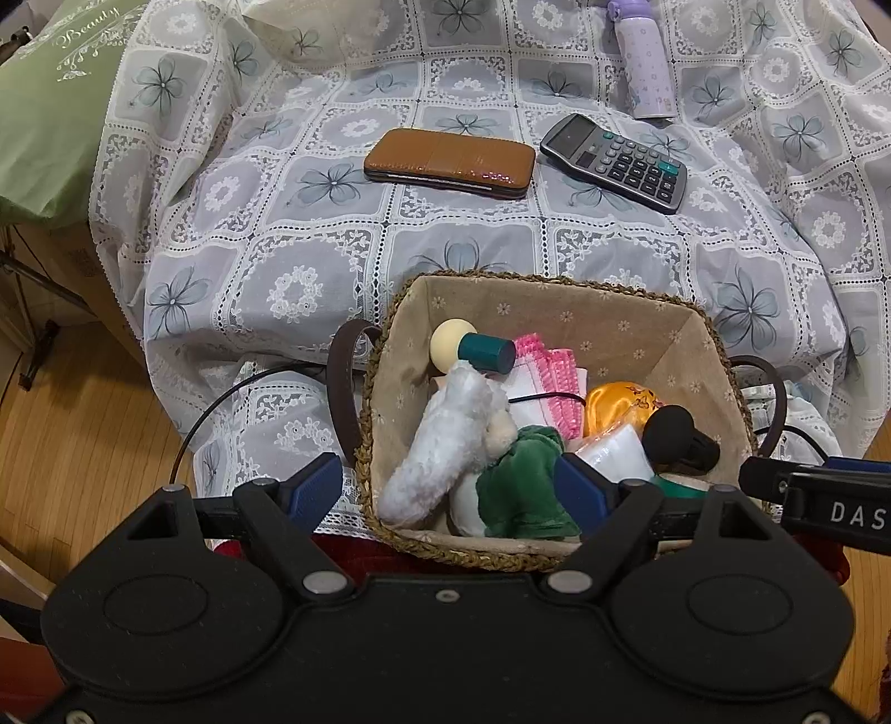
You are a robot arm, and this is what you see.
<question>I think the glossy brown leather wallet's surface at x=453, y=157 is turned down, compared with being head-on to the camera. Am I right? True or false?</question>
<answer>False.</answer>
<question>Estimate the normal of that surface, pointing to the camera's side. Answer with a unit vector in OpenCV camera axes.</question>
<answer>(-0.02, -0.49, -0.87)</answer>
